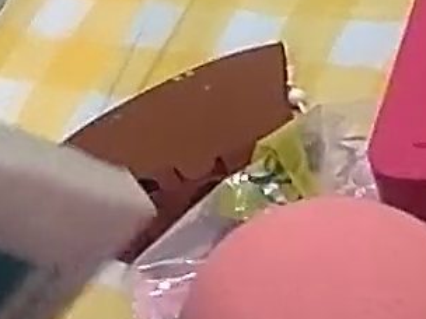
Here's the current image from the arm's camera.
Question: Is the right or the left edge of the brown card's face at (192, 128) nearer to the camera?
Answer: the right edge

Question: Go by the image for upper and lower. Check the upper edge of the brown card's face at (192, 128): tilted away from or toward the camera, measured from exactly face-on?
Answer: away from the camera

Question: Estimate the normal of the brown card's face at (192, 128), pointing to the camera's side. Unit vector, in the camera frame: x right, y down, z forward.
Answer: [-0.28, -0.73, -0.62]

